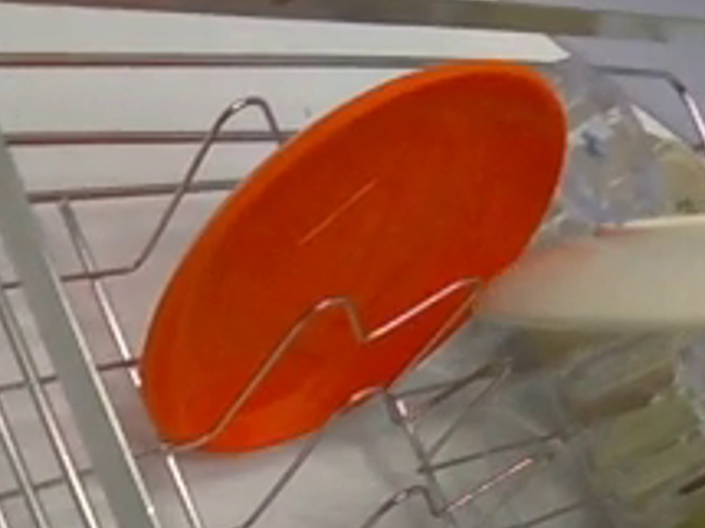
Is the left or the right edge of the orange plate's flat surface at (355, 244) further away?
The right edge.
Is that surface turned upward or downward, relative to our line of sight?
Downward.
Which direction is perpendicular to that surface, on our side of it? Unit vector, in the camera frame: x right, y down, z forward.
x=0.58, y=0.67, z=-0.47
